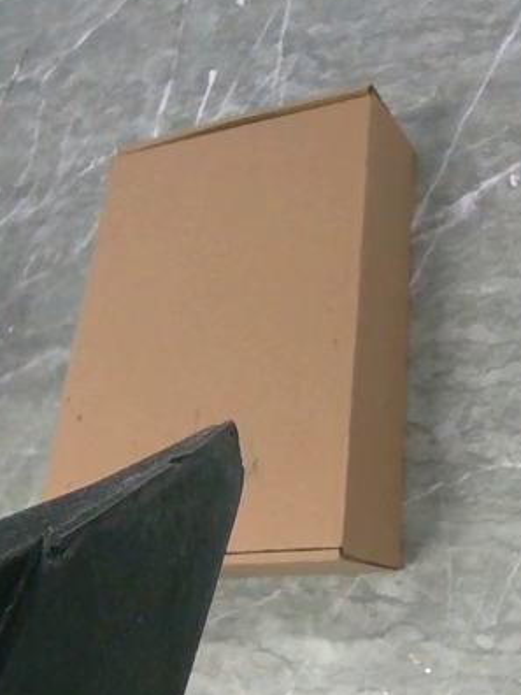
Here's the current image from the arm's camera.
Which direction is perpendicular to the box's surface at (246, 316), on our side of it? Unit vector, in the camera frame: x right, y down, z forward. (-0.55, -0.35, -0.76)
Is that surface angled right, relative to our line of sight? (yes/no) no
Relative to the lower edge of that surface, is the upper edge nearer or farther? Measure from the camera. farther
